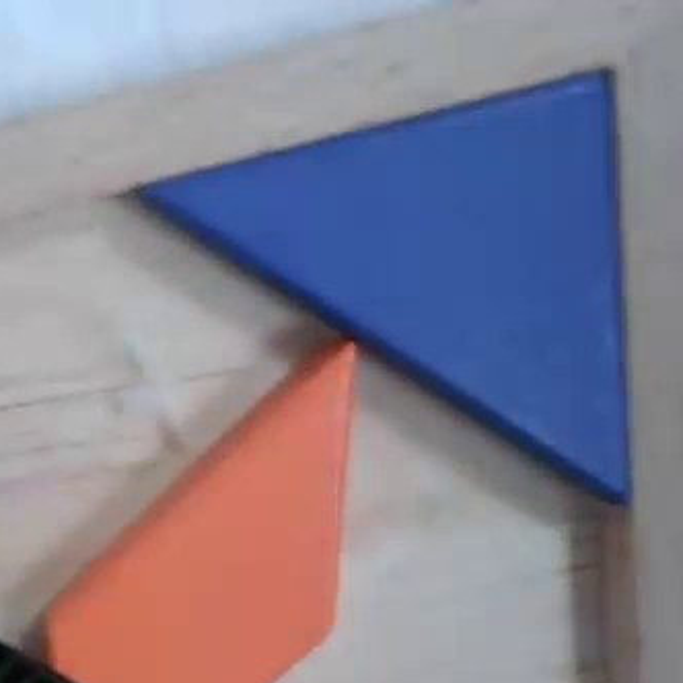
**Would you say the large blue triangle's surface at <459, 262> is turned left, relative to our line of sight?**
no

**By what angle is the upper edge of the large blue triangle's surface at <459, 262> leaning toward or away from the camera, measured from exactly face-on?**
toward the camera by 3 degrees

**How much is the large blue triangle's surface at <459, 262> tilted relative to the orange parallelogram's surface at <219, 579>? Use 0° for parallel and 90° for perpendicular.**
3 degrees

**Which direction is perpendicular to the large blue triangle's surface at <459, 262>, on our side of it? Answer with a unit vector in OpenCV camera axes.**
(0.30, 0.12, -0.95)

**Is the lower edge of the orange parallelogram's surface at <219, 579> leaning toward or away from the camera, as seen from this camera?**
away from the camera

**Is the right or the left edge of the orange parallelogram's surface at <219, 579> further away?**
the right edge

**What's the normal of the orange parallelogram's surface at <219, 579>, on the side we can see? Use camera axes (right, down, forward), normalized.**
(0.34, 0.15, -0.93)

